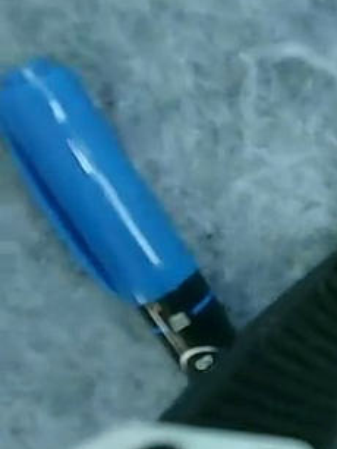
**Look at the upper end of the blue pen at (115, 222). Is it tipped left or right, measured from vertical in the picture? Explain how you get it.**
Ends: upper (8, 71); lower (216, 363)
Result: Left.

